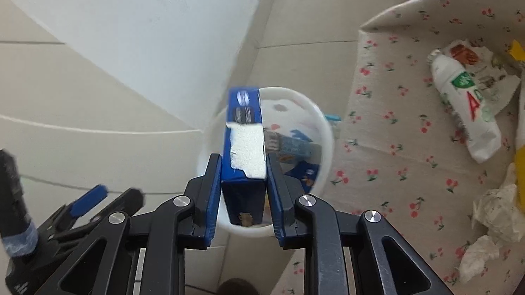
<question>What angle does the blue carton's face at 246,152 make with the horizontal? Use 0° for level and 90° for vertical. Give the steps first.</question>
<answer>Normal (right, down, forward): x=0.03, y=-0.63, z=-0.78
Up: x=-0.41, y=-0.26, z=-0.87
Result: 33 degrees</answer>
